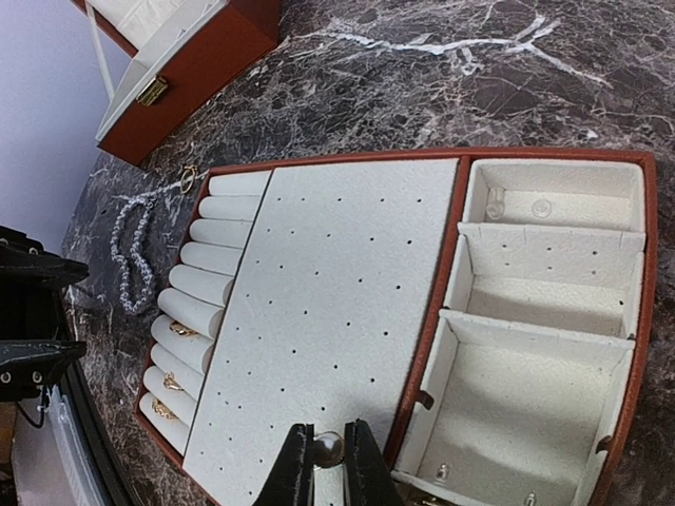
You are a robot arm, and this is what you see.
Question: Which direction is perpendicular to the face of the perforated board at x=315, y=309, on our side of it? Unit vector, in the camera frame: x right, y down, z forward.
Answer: [-0.56, -0.33, -0.76]

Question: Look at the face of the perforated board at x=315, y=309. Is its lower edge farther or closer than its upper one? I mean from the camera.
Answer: closer

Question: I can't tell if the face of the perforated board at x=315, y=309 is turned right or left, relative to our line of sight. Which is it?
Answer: left

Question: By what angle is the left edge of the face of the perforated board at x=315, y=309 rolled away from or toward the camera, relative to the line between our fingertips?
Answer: 35° away from the camera

